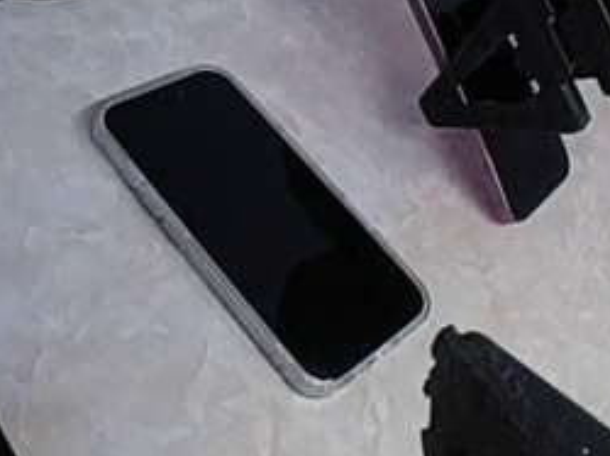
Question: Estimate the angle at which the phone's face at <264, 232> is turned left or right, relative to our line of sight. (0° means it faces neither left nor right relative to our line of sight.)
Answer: Right by 24 deg.

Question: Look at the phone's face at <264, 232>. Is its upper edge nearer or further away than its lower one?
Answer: Further away.

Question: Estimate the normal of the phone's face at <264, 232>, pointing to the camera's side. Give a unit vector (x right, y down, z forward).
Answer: [0.38, -0.54, -0.75]

